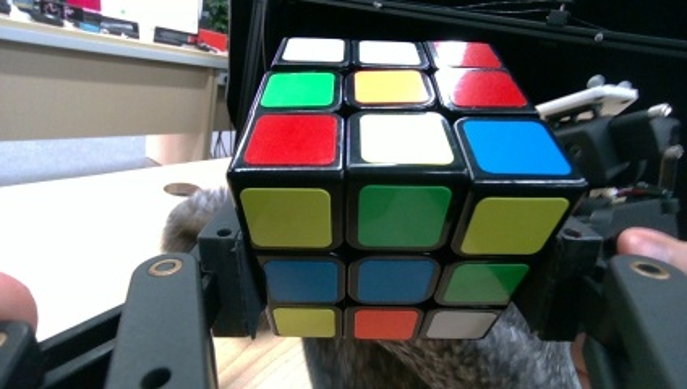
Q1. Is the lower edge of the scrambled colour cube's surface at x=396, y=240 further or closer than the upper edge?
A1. further

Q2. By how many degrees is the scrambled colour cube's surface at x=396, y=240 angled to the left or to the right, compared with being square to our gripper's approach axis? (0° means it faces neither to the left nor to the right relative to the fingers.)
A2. 2 degrees left

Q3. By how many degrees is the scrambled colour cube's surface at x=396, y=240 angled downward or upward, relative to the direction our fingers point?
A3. 23 degrees down

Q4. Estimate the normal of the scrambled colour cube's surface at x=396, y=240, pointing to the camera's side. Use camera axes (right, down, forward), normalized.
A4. (-0.03, 0.64, -0.76)

